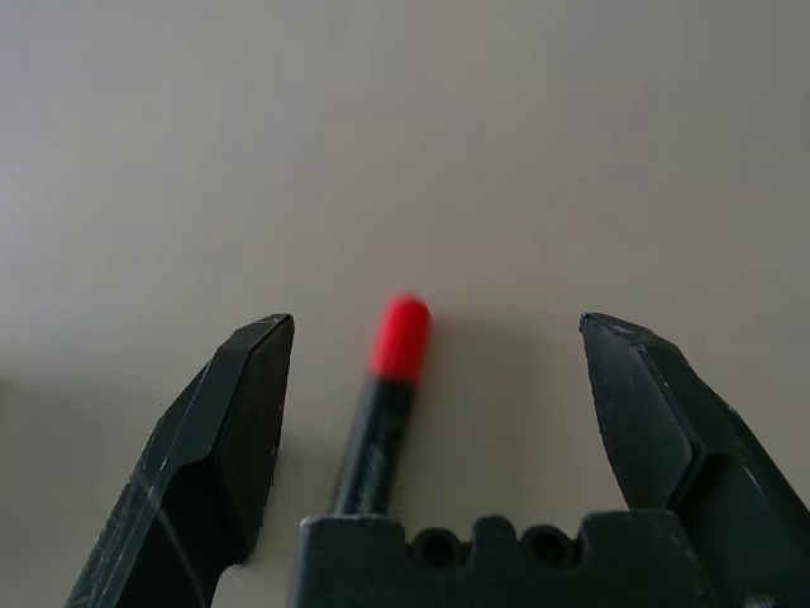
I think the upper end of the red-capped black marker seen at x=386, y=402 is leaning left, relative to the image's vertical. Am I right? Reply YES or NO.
NO
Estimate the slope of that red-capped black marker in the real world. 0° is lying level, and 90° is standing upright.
5 degrees
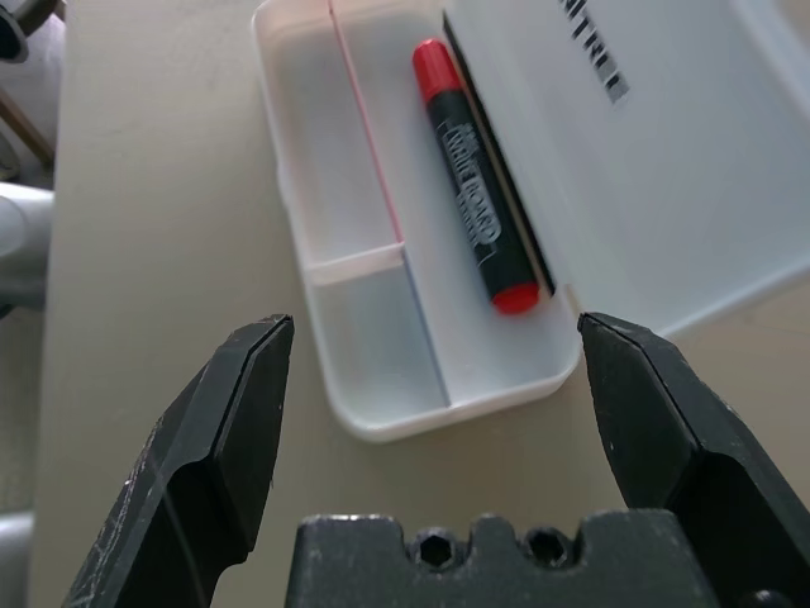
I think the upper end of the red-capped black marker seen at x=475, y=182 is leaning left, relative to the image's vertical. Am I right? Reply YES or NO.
YES
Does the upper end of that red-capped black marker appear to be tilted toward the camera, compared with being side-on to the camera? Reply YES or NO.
NO
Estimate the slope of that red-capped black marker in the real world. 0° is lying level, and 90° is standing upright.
1 degree
